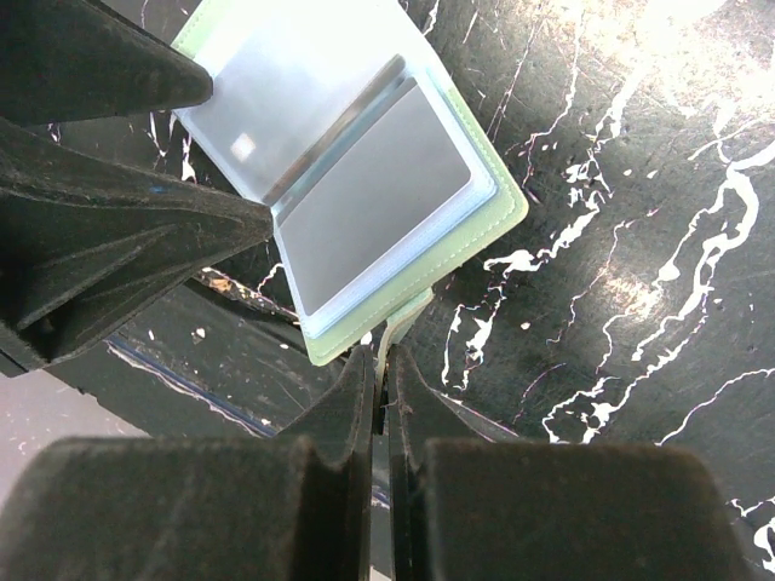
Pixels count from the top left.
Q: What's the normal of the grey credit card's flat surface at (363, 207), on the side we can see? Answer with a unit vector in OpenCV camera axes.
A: [-0.63, -0.13, -0.76]
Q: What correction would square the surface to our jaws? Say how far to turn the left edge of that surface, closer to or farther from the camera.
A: turn it 39° closer to the camera
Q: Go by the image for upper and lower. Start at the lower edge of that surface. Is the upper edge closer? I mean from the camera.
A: nope
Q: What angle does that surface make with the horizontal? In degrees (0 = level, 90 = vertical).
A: 36°
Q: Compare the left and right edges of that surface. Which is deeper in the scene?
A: left
